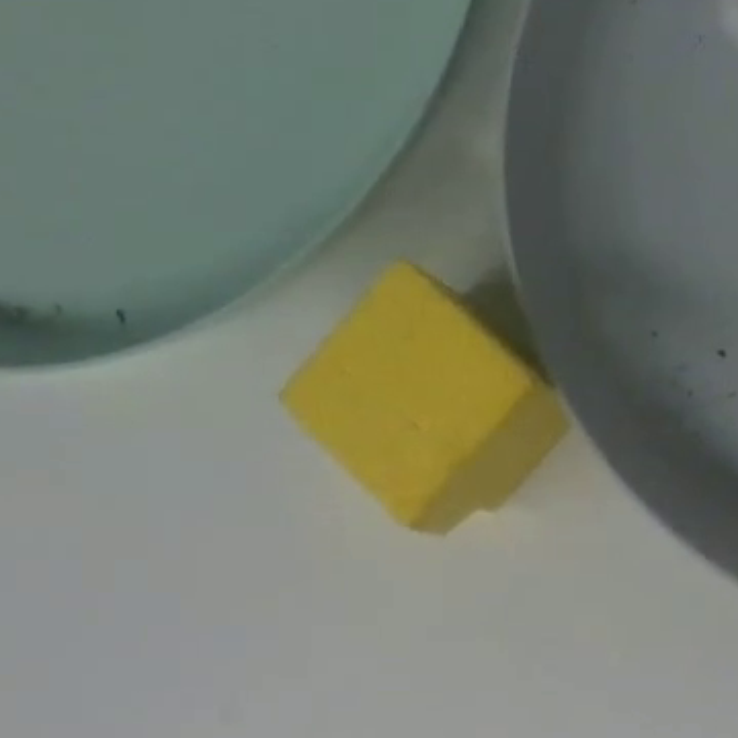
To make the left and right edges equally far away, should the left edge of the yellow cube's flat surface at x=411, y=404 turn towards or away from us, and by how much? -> turn it 20° towards us
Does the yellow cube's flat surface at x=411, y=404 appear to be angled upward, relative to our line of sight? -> yep
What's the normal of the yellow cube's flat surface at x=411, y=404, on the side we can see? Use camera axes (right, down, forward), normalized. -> [-0.36, -0.16, -0.92]
